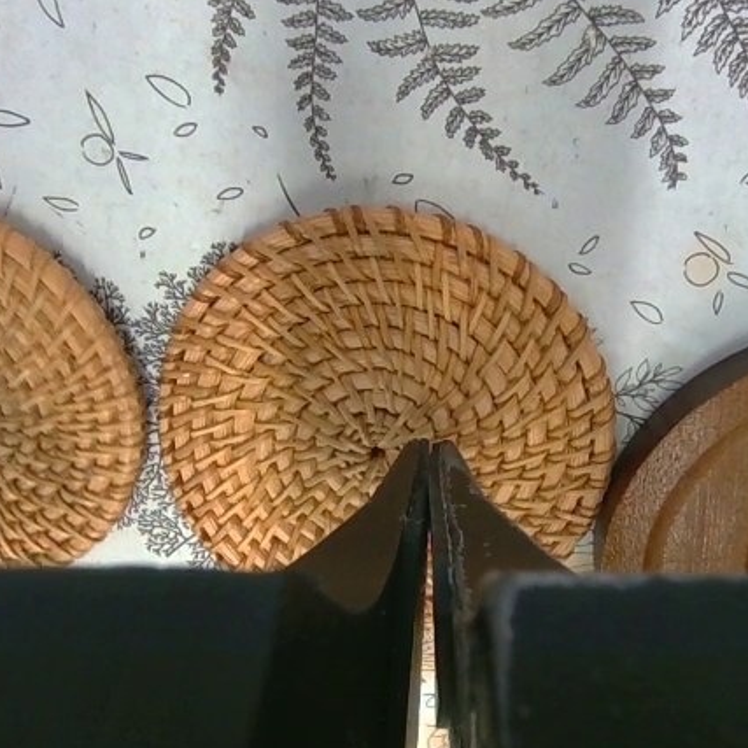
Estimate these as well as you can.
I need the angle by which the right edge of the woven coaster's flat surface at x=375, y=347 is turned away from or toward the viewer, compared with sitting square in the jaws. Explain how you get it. Normal (right, down, forward): [-0.13, 0.34, -0.93]
Line between the fingertips: [1.00, 0.00, -0.10]
Result: 2 degrees toward
